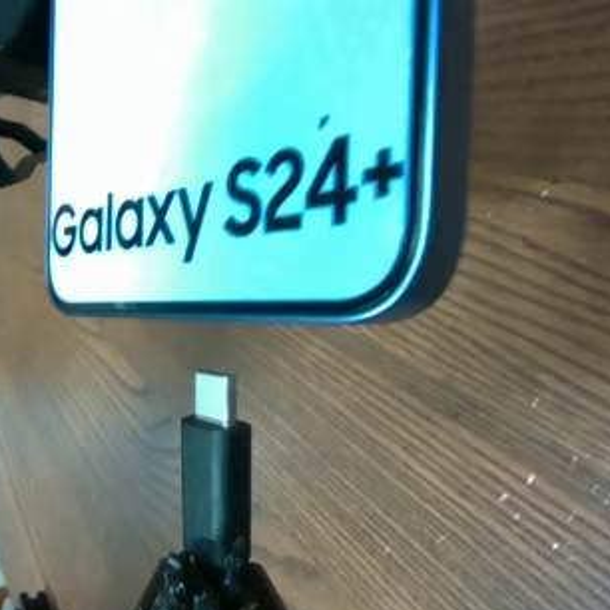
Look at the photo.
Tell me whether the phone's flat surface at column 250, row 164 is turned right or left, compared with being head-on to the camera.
left
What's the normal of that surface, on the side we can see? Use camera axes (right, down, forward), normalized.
(-0.65, -0.06, -0.76)
